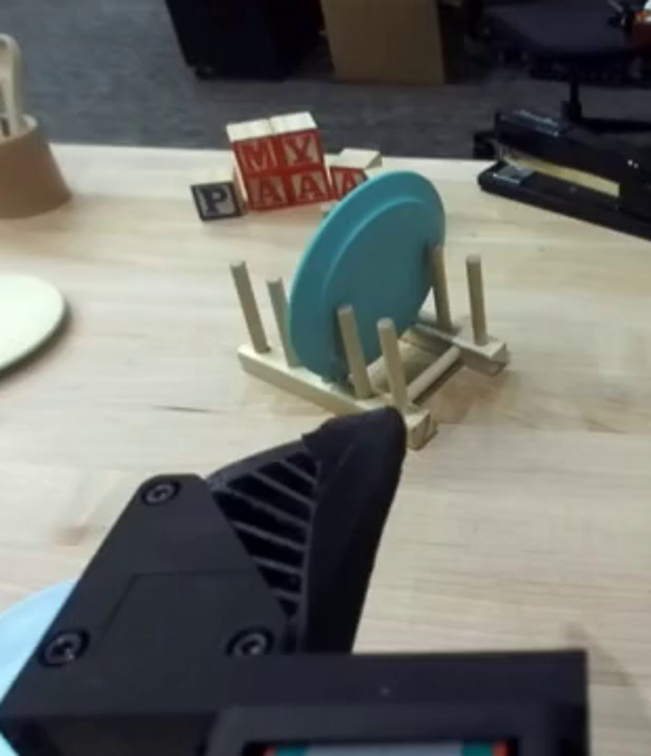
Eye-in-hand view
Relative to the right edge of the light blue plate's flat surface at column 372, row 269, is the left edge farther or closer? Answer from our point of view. closer
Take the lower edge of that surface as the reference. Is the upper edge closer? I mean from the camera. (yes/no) yes
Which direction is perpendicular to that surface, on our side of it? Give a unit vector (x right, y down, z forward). [0.69, 0.44, -0.58]
